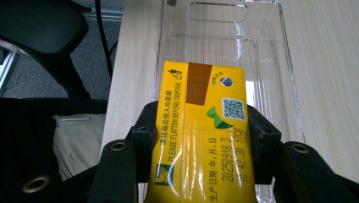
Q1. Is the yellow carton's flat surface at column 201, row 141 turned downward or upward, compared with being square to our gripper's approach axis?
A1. up

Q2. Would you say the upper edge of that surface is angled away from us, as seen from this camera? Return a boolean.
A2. true

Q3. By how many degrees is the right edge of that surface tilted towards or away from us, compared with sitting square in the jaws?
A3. 1 deg towards

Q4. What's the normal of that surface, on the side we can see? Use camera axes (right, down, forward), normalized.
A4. (0.00, -0.43, -0.90)

